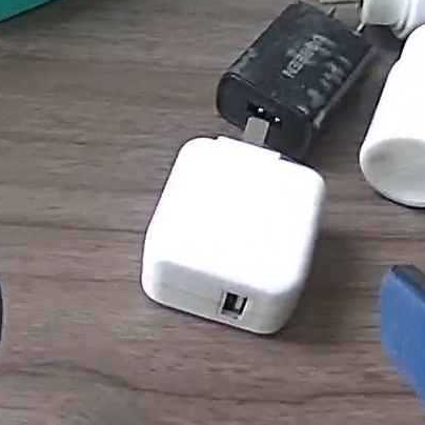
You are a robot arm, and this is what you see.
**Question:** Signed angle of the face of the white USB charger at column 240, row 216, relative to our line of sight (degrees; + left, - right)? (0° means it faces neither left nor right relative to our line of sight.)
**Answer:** -7

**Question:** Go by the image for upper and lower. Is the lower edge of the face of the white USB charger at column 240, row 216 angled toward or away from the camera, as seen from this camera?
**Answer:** toward the camera

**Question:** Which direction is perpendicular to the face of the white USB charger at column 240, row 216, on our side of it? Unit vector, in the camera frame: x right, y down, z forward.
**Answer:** [0.08, -0.53, -0.84]

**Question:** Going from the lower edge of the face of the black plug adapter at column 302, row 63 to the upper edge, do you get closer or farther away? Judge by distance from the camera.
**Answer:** farther away

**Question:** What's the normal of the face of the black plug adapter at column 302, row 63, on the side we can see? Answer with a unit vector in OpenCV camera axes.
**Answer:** [0.11, -0.53, -0.84]

